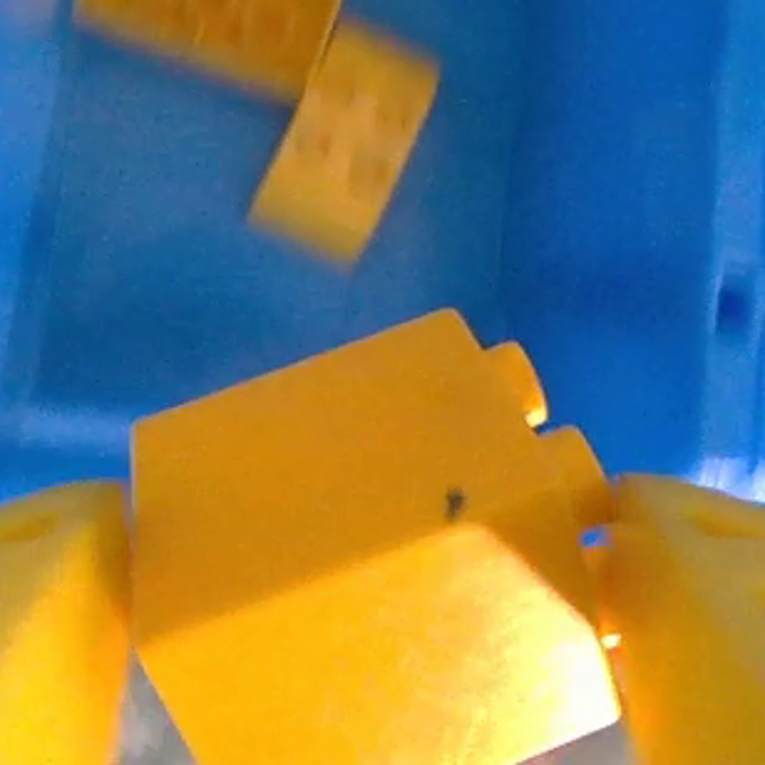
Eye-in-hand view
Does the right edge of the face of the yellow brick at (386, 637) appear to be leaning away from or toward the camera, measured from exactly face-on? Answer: away
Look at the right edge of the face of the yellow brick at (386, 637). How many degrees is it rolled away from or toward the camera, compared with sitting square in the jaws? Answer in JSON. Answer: {"direction": "away", "degrees": 10}
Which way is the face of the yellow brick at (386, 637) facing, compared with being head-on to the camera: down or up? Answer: down
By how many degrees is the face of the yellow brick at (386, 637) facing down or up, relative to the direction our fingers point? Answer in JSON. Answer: {"direction": "up", "degrees": 6}
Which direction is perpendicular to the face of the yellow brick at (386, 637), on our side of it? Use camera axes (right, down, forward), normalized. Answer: [0.19, 0.51, -0.84]
